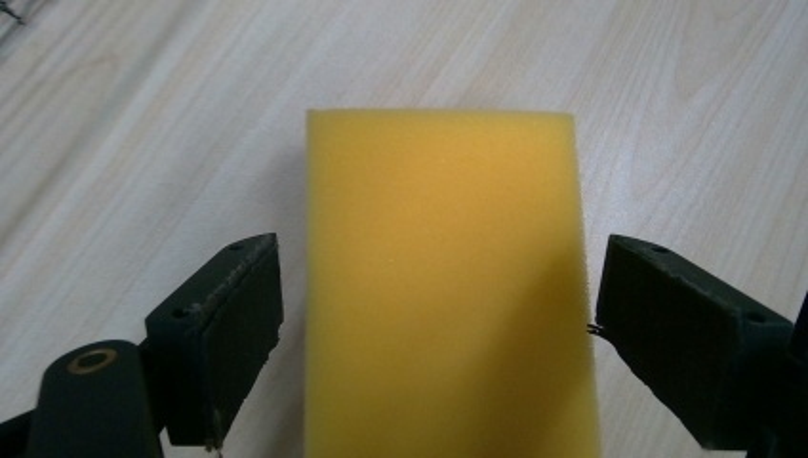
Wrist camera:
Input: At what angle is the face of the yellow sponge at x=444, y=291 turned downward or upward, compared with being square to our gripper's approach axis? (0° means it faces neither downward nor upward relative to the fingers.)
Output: up by 25°
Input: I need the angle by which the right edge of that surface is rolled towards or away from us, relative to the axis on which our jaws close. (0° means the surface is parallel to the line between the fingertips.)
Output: away by 4°
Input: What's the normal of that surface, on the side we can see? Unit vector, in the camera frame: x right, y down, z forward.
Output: x=0.07, y=-0.11, z=-0.99
